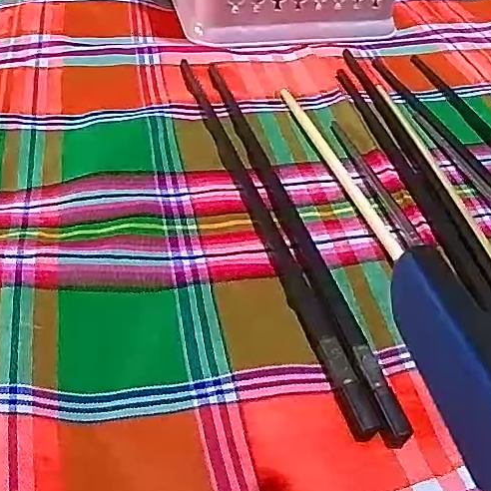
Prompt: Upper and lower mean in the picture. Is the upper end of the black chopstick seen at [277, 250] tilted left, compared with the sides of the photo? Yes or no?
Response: yes

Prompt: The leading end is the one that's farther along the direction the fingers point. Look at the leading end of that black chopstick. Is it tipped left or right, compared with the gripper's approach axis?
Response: left

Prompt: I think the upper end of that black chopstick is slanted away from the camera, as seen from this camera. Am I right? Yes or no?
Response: yes

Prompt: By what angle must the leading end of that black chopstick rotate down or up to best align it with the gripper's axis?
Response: turn it down by 16 degrees

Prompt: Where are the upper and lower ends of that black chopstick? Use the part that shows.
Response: [181, 62] and [371, 436]

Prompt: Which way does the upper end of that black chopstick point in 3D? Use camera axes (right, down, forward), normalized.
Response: (-0.32, -0.70, 0.64)

